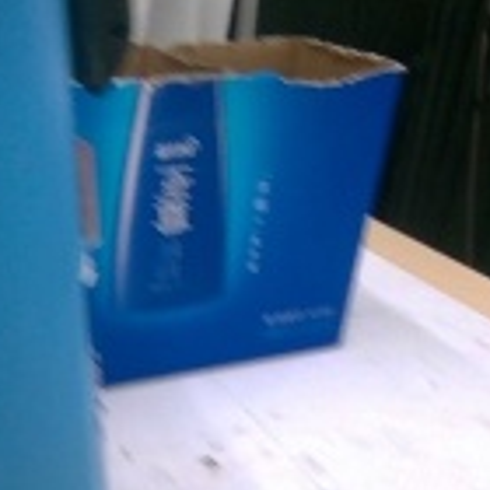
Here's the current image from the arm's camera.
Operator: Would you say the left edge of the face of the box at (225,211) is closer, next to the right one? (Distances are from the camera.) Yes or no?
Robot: Yes
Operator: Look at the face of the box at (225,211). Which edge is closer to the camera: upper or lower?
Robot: The upper edge
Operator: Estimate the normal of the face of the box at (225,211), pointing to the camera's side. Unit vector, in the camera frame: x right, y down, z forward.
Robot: x=0.48, y=0.36, z=-0.80
